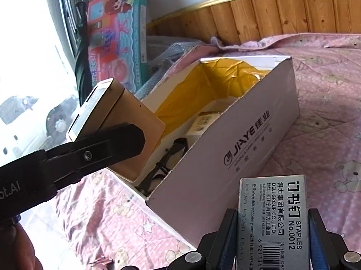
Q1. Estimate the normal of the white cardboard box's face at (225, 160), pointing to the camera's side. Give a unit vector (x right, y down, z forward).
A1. x=0.60, y=0.16, z=-0.79

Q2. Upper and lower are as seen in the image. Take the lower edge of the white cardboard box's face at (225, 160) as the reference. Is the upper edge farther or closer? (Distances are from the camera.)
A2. Closer

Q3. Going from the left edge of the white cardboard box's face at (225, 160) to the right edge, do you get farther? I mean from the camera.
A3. Yes

